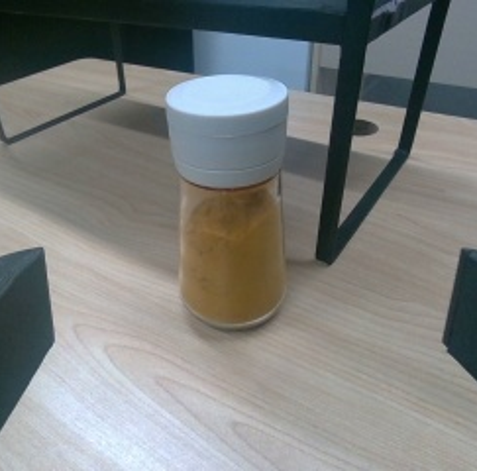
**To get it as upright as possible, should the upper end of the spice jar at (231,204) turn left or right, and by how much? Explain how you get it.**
Ends: upper (227,75); lower (235,328)
Axis, lower to upper (right, down, forward): (-0.02, -0.80, -0.60)
Up: (0.00, -0.80, -0.60)
Result: Turn it 1 degree right

